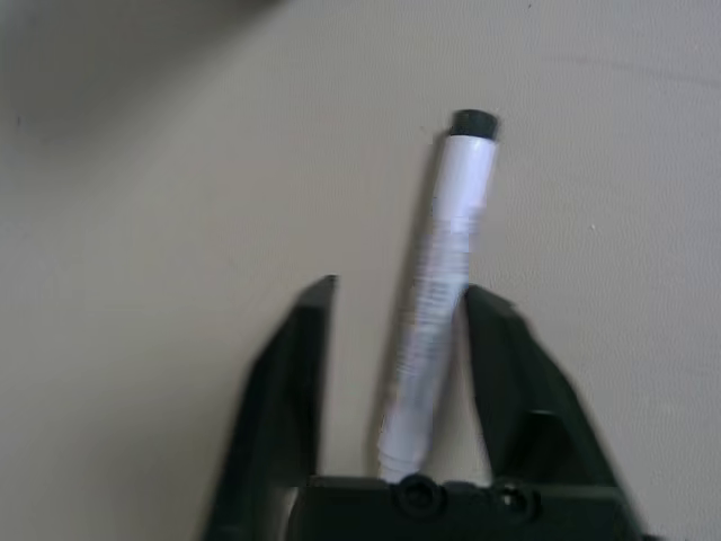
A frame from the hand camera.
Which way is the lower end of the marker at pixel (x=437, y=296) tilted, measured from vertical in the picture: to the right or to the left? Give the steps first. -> Ends: lower (x=395, y=483); upper (x=477, y=111)
Result: left
